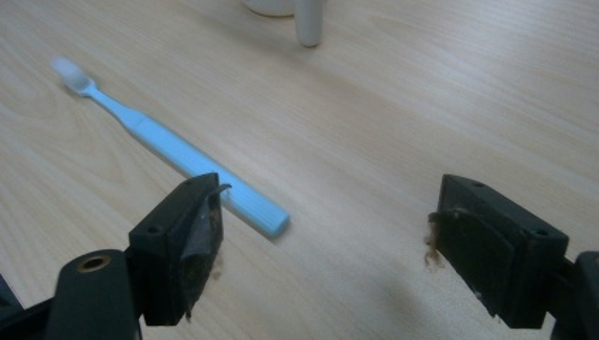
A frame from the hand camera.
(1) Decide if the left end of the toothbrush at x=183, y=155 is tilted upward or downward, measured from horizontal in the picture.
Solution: Up
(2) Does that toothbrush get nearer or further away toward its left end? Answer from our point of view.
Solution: Further away
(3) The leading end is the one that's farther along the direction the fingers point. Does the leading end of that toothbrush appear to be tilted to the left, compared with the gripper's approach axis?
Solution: Yes
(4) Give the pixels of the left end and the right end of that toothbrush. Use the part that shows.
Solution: x=51, y=62 and x=286, y=227
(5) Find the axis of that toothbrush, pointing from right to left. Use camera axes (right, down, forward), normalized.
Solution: (-0.80, -0.48, 0.36)
